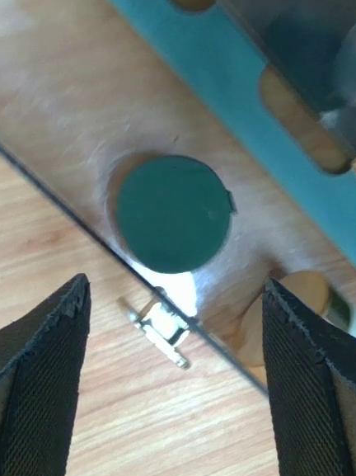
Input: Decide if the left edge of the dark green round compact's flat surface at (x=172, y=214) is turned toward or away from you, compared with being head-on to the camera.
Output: Toward.
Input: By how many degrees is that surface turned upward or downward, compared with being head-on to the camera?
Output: Down by 3 deg.
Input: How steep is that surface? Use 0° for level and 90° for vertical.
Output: 1 deg.
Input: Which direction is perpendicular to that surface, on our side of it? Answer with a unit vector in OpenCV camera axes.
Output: x=0.28, y=0.09, z=-0.96
